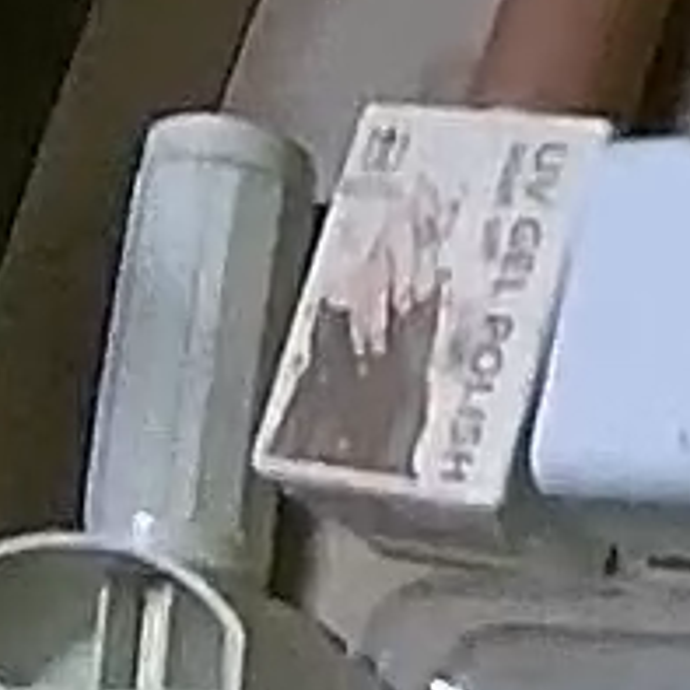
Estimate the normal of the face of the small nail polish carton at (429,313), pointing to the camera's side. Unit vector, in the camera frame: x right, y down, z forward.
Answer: x=-0.57, y=-0.37, z=-0.73
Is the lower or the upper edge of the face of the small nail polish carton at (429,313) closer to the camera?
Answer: the lower edge
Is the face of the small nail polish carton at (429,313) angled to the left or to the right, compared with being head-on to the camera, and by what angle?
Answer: 36° to the left
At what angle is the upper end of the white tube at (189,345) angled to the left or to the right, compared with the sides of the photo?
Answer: 8° to the right
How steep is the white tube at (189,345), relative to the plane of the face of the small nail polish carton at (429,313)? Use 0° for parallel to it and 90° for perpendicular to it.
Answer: 1°
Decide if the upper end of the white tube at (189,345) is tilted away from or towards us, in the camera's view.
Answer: away from us
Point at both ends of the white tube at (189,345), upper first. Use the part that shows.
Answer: (226,115) and (160,577)
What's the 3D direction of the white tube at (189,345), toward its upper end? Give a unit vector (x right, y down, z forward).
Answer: x=0.14, y=-0.94, z=0.32
